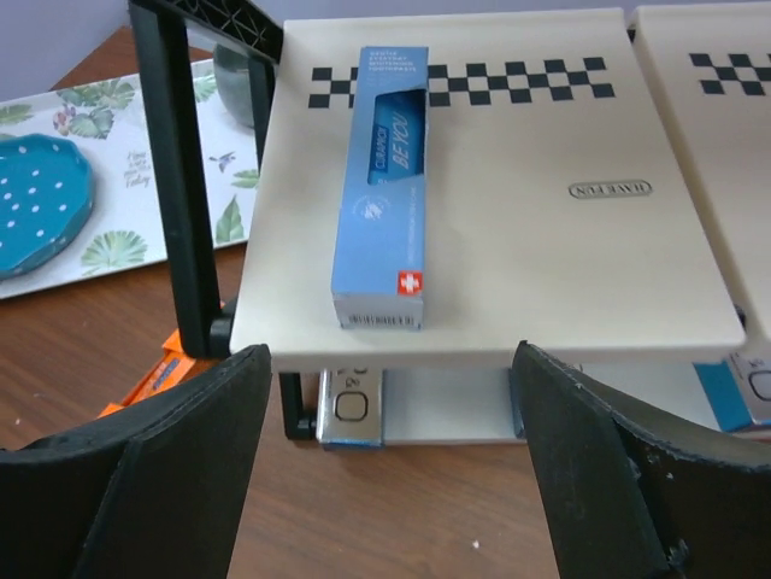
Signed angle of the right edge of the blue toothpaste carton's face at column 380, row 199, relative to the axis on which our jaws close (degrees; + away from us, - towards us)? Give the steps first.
Normal (right, down, forward): [-0.04, -0.50, -0.86]
Line between the fingertips: [1.00, 0.00, -0.02]
Result: -1
